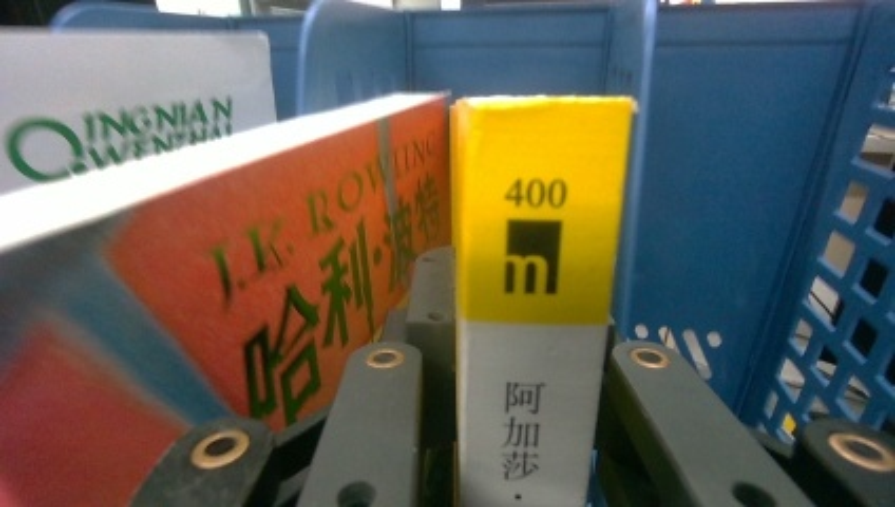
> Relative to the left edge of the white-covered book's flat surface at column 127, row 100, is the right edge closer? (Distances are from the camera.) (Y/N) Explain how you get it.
Normal (right, down, forward): [0.89, 0.12, -0.44]
Result: N
